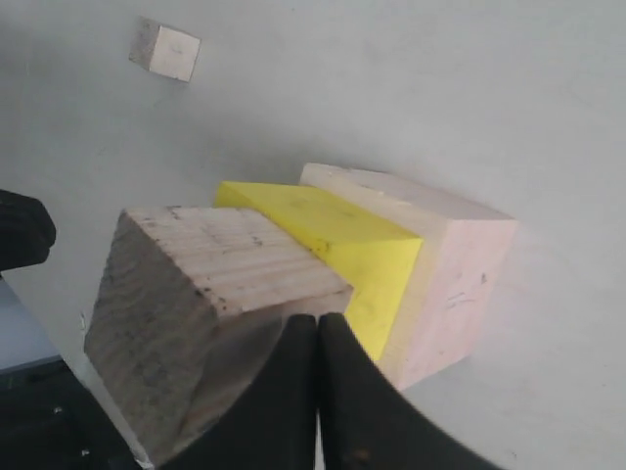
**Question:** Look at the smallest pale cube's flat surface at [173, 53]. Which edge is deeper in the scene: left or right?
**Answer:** the right edge

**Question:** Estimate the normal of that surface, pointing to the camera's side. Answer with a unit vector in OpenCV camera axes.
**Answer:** (0.65, 0.48, -0.59)

